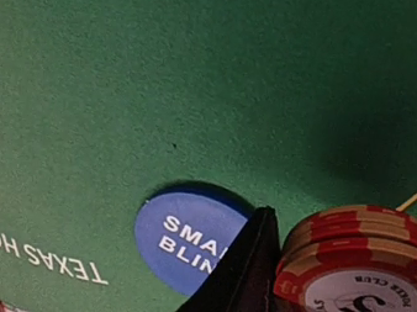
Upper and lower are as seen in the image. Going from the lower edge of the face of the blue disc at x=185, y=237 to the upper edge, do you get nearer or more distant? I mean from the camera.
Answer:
nearer
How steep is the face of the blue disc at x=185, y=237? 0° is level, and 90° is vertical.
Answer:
3°
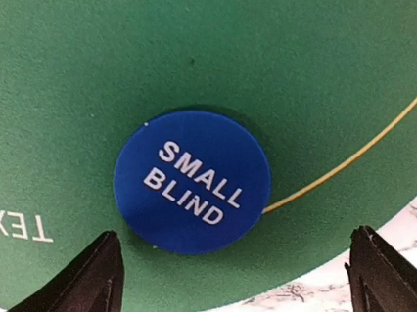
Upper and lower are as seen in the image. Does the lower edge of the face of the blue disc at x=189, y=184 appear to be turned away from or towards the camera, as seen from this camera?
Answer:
away
